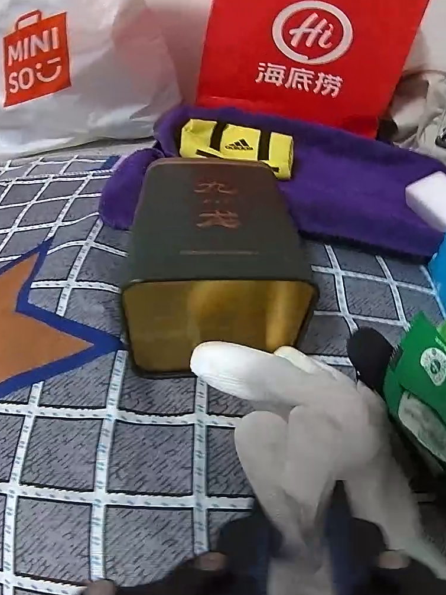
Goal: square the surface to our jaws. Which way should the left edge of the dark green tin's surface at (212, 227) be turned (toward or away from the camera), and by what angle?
turn it 13 deg away from the camera

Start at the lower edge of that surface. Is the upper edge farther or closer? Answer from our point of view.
farther

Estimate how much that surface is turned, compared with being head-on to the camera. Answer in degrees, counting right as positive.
7

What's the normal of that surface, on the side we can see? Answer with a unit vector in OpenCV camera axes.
x=0.08, y=-0.72, z=-0.69

